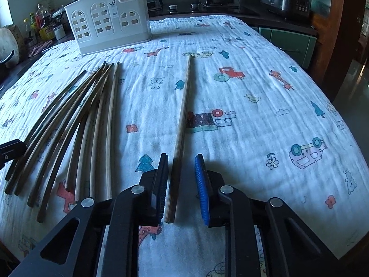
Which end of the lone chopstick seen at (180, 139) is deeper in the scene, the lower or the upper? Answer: The upper end
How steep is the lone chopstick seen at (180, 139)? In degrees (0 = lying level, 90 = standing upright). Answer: 0°
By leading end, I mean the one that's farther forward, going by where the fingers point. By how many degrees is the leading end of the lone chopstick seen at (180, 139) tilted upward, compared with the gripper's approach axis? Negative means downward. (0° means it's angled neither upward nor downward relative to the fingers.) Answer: 32
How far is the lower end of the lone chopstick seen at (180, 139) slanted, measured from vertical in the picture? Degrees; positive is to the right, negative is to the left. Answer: -7
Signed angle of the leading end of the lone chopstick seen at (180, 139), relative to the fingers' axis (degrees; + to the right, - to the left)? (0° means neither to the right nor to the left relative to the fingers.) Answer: 7
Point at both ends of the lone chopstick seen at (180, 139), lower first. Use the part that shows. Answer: (169, 223) and (190, 54)
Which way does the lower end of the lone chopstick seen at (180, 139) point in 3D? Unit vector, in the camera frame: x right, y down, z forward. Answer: (-0.08, 0.81, -0.59)
